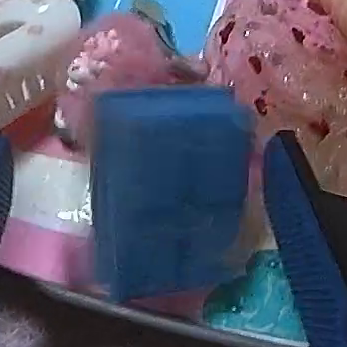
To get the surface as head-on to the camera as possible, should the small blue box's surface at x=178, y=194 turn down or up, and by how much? Turn it up by 7 deg
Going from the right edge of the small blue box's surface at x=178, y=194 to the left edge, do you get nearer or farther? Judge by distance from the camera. Nearer
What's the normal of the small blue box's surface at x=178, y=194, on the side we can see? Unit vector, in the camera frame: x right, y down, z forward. (0.26, 0.09, -0.96)
